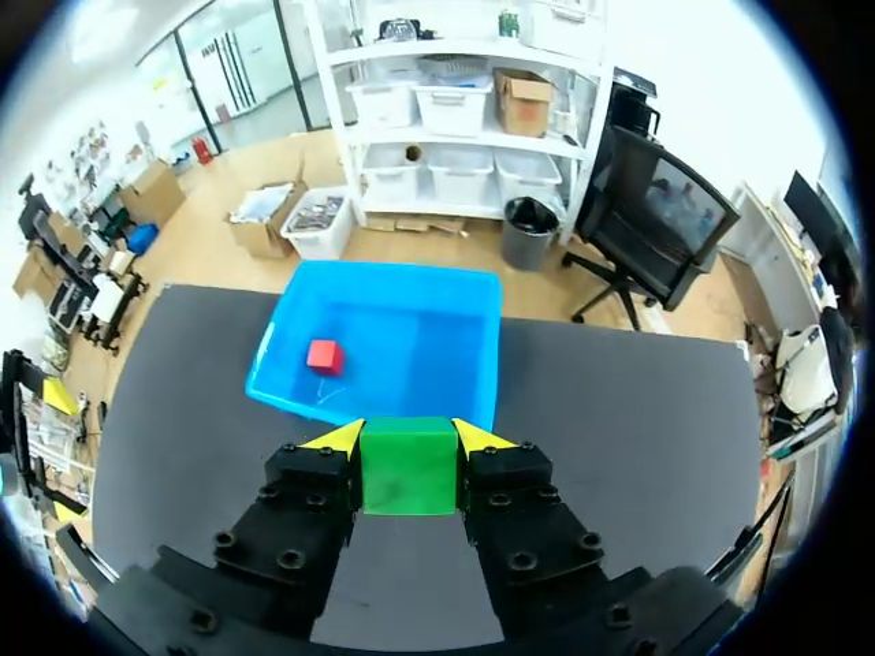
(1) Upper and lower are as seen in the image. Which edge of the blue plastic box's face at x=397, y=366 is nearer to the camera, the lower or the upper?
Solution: Lower.
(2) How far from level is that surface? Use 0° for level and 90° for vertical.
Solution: 2 degrees.
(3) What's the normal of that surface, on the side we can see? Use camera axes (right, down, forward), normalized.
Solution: [-0.04, -0.49, -0.87]
